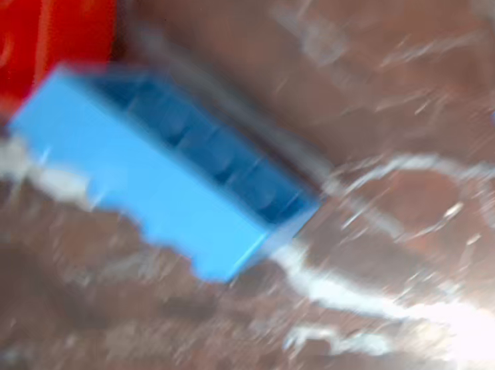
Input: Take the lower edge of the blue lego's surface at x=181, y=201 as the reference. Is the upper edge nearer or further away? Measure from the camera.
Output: Nearer.
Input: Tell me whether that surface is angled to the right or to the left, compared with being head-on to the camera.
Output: Left.
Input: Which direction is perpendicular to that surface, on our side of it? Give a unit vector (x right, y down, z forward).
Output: [-0.51, 0.20, -0.84]
